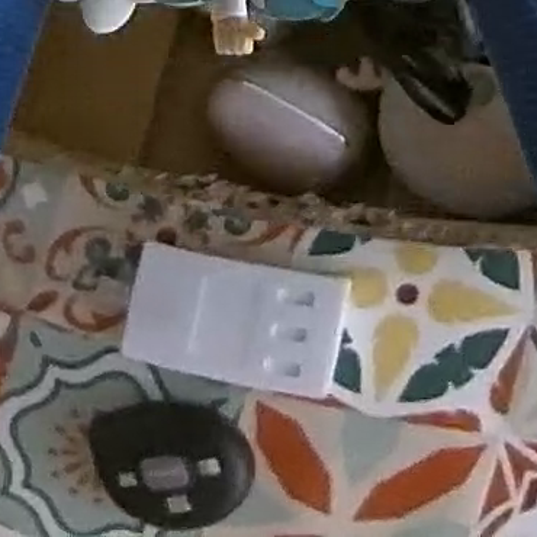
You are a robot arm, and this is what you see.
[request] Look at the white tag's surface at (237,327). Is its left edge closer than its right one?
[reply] No
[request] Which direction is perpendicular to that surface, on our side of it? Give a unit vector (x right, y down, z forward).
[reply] x=-0.19, y=0.04, z=-0.98
